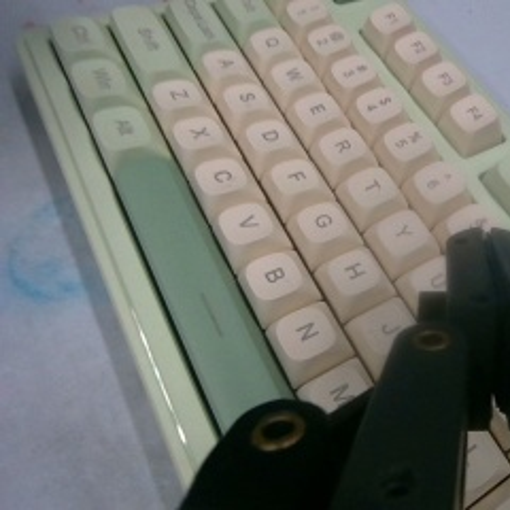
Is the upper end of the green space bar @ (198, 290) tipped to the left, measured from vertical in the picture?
yes
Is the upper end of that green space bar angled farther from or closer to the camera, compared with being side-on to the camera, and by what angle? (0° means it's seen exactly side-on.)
farther by 34°
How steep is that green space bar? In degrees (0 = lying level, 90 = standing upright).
1°
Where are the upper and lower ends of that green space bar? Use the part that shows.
(136, 155) and (256, 415)
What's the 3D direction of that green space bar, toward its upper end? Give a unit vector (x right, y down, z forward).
(-0.38, -0.76, 0.54)
